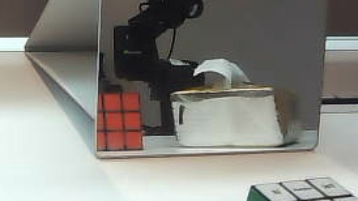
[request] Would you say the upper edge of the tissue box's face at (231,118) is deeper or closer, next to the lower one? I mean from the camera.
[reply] Closer.
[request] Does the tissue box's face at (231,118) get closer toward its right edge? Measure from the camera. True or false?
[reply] False.
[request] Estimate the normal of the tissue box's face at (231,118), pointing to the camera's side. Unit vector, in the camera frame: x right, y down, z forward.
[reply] x=0.49, y=0.18, z=-0.85
